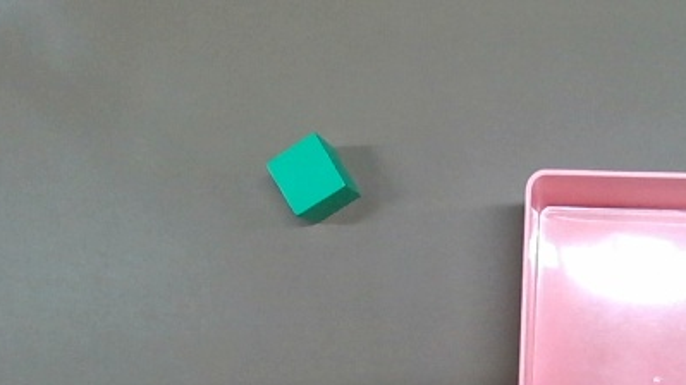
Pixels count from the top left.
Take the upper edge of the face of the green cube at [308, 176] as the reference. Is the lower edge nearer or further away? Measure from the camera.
Nearer.

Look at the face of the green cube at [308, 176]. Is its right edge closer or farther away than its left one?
Closer.

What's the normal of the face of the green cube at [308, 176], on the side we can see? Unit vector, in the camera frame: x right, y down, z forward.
[-0.30, -0.11, -0.95]

